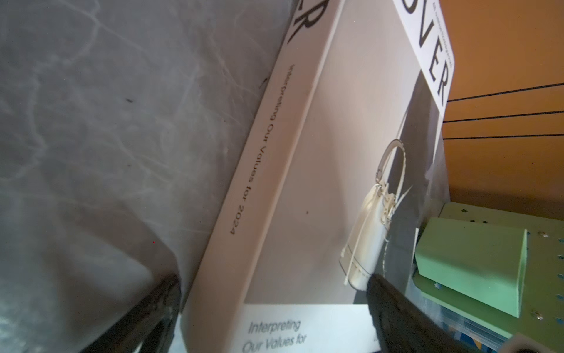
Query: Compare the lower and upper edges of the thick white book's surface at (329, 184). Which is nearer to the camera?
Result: upper
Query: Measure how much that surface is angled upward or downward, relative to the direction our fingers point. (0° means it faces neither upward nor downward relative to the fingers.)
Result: 20 deg up
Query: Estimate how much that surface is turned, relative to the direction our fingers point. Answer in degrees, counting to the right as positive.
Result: 38
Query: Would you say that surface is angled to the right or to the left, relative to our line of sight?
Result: right
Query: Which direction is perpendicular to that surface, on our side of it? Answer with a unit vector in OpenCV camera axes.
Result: x=0.62, y=0.10, z=-0.77
